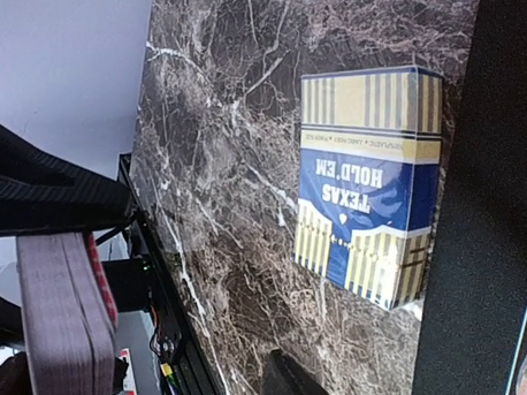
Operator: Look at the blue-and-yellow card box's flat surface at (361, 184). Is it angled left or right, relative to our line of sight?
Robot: left
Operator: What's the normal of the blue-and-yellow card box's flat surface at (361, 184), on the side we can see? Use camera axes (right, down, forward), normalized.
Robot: x=-0.83, y=0.07, z=-0.56
